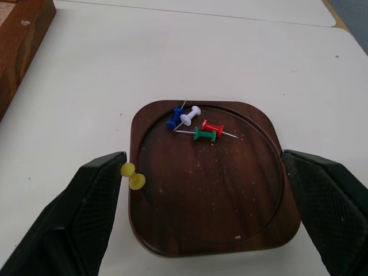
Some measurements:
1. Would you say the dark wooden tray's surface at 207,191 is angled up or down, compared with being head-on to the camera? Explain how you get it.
Normal (right, down, forward): (0.17, -0.53, -0.83)
Result: up
